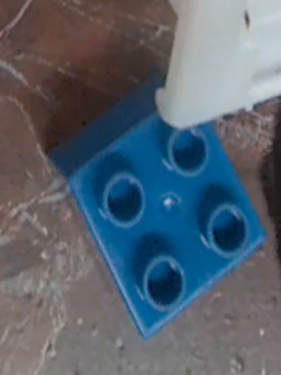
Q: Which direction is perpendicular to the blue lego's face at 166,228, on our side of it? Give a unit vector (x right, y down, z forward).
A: [0.32, 0.21, -0.92]
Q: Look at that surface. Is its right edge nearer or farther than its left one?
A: farther
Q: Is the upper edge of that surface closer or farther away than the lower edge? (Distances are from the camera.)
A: closer
